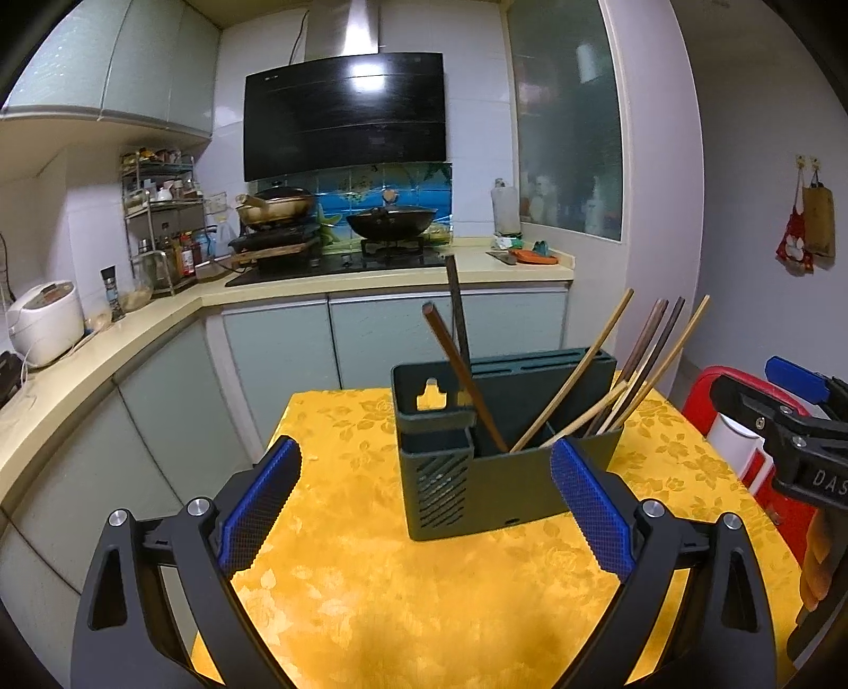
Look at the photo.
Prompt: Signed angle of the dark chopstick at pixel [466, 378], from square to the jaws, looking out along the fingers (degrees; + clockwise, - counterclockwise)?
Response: -28

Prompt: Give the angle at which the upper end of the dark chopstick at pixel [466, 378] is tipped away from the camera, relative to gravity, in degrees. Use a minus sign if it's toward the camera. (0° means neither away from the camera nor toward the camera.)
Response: -14

